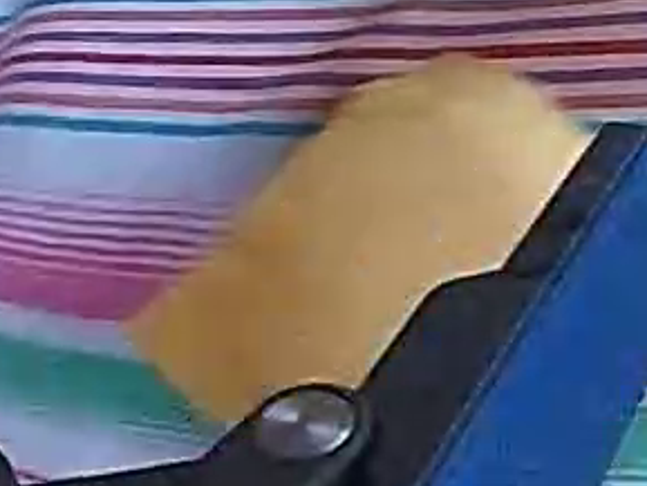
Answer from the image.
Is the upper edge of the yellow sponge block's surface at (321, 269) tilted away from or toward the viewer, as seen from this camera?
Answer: Away from the viewer.
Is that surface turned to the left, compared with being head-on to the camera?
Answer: Yes.
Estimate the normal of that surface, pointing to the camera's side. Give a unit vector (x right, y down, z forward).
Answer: [-0.46, -0.44, -0.78]
